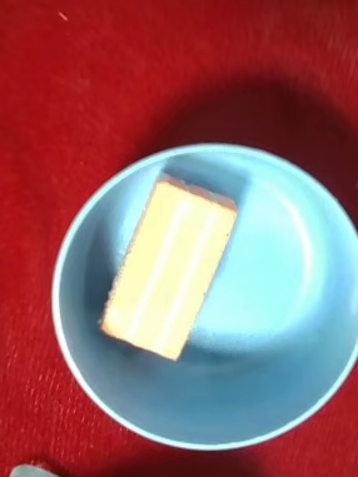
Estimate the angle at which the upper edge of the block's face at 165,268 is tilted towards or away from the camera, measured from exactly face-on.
Towards by 14 degrees

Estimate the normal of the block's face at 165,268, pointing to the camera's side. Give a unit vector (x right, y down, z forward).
[0.01, 0.21, -0.98]

